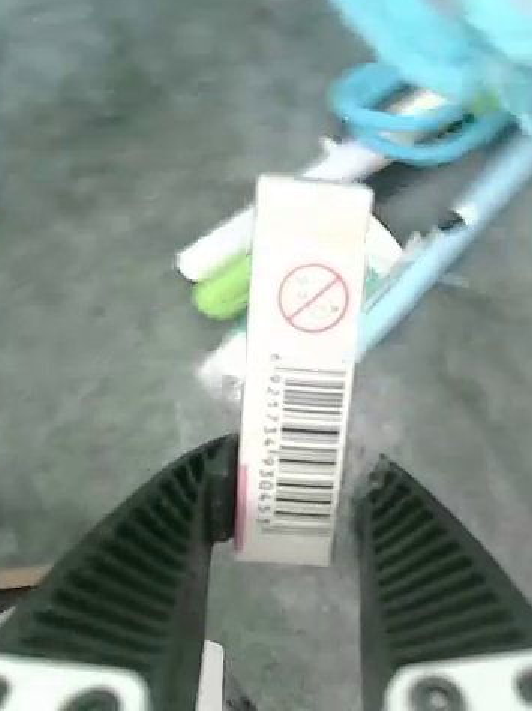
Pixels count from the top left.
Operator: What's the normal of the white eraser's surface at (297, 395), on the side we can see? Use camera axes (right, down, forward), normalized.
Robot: [-0.08, 0.36, -0.93]
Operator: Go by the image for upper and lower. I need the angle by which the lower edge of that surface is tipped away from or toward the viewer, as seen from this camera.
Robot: 24° away from the viewer
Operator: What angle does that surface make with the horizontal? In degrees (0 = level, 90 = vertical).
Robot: 13°
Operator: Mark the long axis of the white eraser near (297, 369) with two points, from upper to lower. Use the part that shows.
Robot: (312, 179) and (282, 563)
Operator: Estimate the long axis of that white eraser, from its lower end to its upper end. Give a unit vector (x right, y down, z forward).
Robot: [0.06, -0.93, -0.36]
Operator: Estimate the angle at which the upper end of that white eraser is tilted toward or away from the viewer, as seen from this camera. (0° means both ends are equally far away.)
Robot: 24° toward the viewer
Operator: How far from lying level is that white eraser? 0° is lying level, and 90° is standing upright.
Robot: 12°
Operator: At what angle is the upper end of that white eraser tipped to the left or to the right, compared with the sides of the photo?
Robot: 5° to the right
